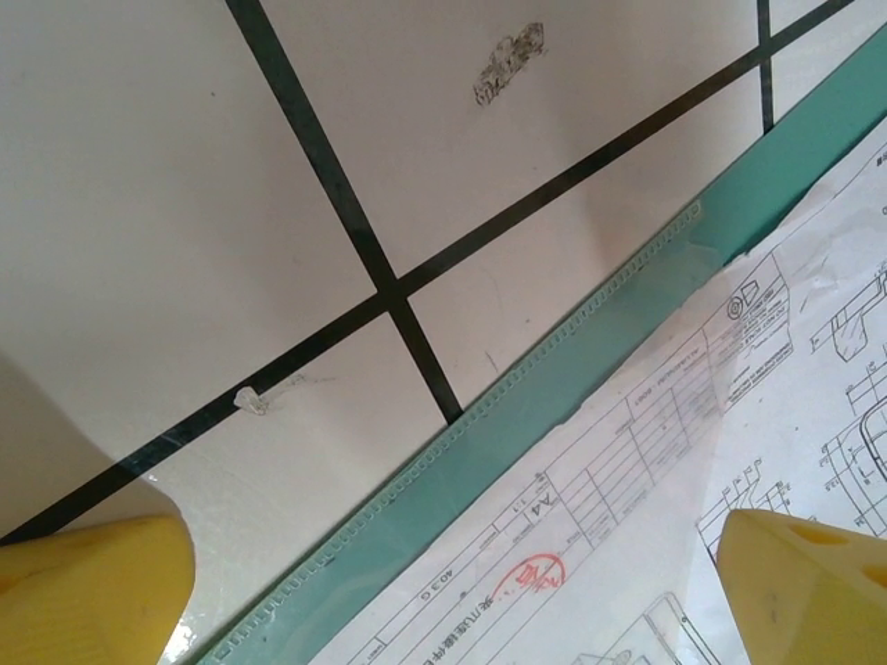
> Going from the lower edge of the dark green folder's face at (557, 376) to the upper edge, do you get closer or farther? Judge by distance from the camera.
Closer
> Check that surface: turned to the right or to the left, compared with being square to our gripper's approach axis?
To the right
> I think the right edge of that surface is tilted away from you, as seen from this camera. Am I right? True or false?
True
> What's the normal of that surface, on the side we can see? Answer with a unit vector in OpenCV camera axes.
x=0.49, y=0.32, z=-0.81
